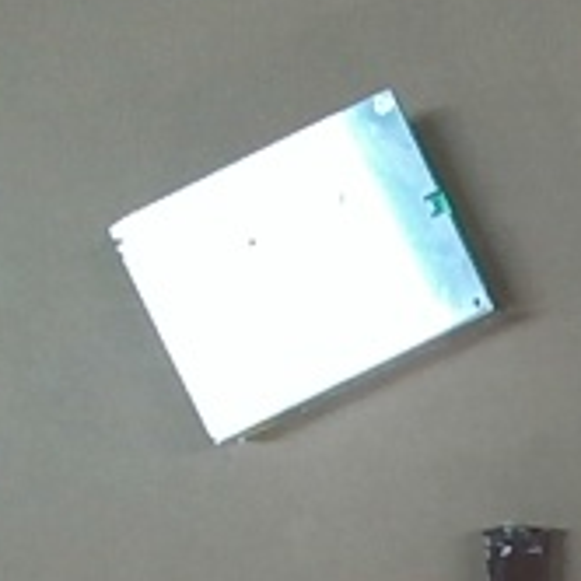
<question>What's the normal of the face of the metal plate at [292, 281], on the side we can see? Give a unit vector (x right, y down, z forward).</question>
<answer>(-0.24, -0.06, -0.97)</answer>
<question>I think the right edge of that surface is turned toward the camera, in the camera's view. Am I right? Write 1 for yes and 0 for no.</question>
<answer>1</answer>
